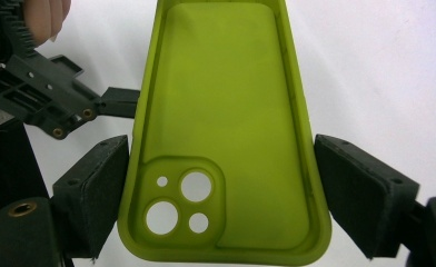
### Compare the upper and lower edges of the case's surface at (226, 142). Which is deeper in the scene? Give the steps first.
Normal (right, down, forward): (0.08, -0.41, -0.91)
Result: the upper edge

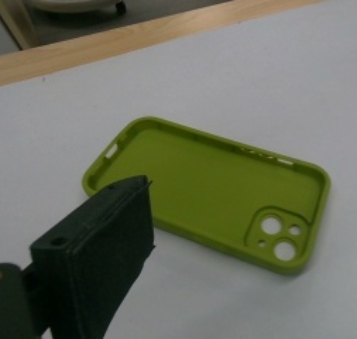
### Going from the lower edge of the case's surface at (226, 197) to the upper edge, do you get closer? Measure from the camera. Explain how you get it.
Normal (right, down, forward): (-0.17, -0.60, -0.78)
Result: nope

